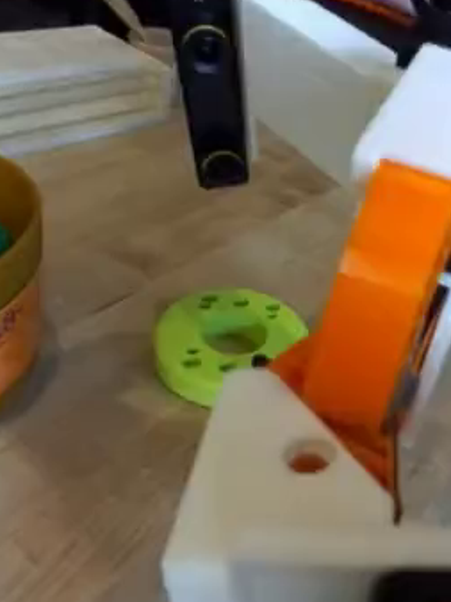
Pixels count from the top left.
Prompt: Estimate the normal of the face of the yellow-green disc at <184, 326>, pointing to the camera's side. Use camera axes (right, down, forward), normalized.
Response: (0.07, -0.77, -0.63)

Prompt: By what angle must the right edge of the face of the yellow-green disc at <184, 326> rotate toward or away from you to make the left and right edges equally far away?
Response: turn it 2 degrees toward me

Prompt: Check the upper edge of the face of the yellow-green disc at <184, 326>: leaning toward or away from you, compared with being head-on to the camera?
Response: away

